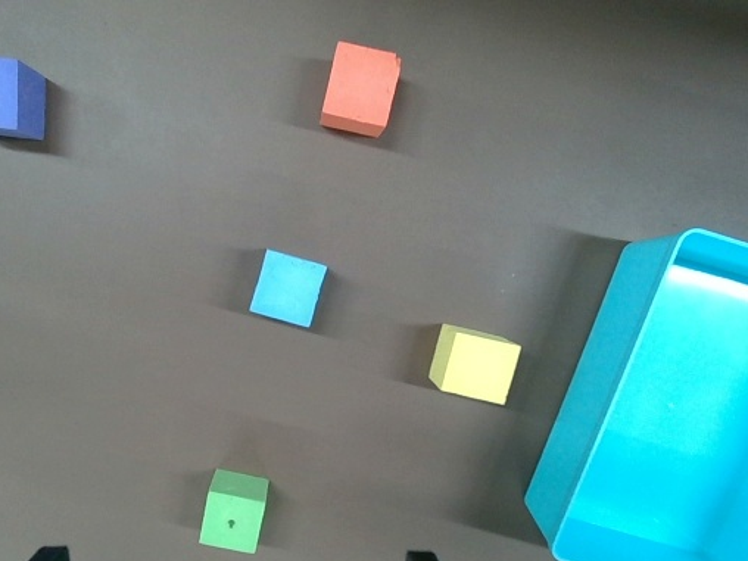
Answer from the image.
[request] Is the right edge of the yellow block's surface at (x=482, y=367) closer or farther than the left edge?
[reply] Farther.
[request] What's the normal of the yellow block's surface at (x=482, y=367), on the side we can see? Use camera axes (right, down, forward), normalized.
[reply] [0.08, 0.04, -1.00]
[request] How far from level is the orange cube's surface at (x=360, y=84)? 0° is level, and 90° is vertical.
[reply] 5°.
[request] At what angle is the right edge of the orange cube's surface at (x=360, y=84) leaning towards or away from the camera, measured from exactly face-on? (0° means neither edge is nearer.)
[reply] 4° away.
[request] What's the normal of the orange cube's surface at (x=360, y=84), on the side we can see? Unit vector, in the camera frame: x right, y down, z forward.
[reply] [0.10, 0.15, -0.98]
